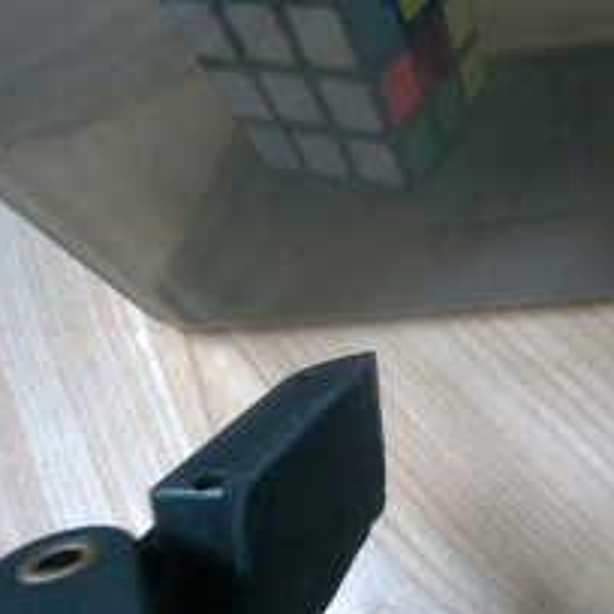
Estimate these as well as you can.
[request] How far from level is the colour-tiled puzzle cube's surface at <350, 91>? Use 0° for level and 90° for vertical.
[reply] 84°.
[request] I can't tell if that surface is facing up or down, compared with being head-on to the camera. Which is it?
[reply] Down.
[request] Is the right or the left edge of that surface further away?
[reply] The left edge.
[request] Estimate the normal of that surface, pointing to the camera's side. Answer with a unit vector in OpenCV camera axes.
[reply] (-0.18, 0.83, -0.53)
